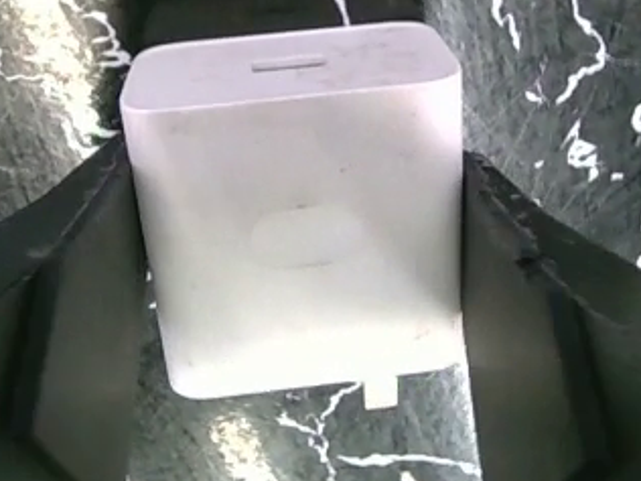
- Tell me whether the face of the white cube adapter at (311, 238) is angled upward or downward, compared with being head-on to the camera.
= Down
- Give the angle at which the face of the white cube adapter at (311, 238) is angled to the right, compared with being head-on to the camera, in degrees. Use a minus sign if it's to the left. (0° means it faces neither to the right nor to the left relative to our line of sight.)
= 4
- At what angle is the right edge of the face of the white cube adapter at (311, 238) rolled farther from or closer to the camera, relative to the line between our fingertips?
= Farther by 4 deg
